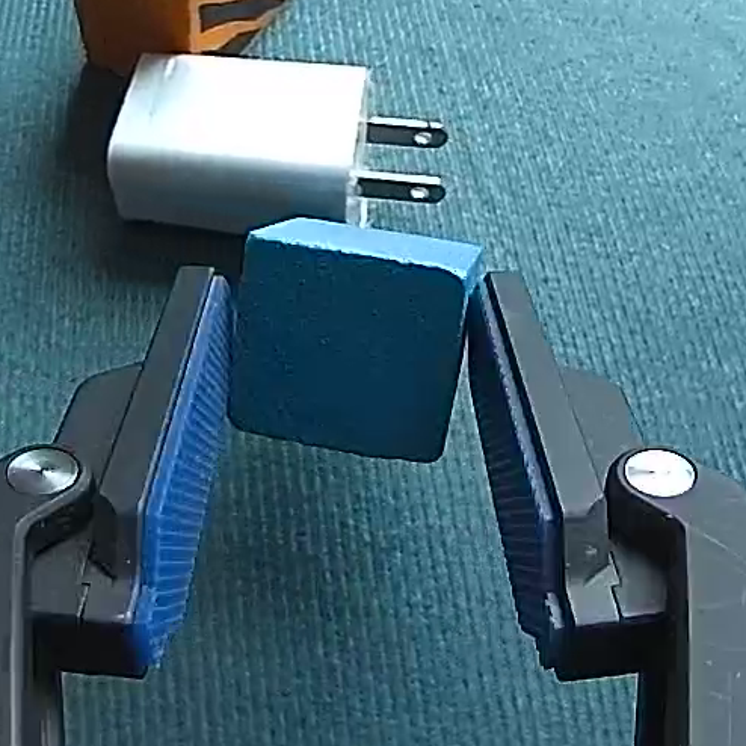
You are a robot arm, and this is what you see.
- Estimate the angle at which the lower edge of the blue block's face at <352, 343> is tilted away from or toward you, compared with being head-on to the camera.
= Away from me by 21 deg.
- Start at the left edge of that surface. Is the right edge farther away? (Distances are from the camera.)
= Nope.
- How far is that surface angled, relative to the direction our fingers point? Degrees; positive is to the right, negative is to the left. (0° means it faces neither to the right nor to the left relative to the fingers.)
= -10
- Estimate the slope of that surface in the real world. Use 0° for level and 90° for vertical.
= 48 deg.
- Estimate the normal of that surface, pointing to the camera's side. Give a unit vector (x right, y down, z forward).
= (-0.13, 0.39, -0.91)
